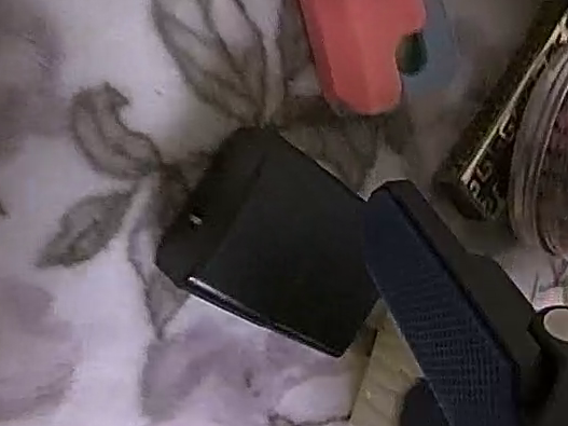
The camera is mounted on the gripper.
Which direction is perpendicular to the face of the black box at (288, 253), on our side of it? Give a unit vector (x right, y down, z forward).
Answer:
x=0.45, y=0.17, z=-0.88
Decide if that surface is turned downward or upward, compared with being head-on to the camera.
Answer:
down
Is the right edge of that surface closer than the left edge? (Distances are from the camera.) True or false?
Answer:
false
